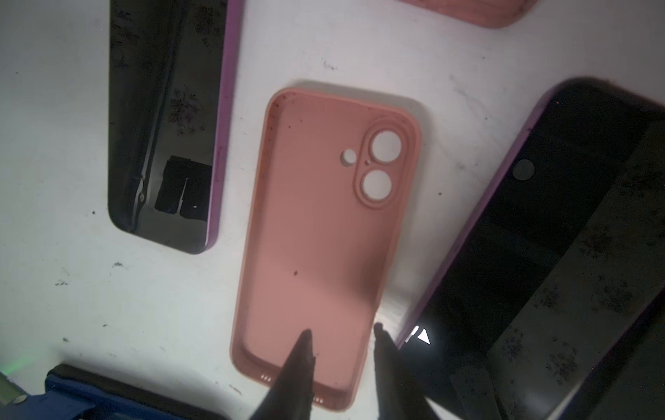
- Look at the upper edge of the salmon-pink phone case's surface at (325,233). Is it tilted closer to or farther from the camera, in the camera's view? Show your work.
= Normal (right, down, forward): x=-0.24, y=0.15, z=-0.96
Result: closer to the camera
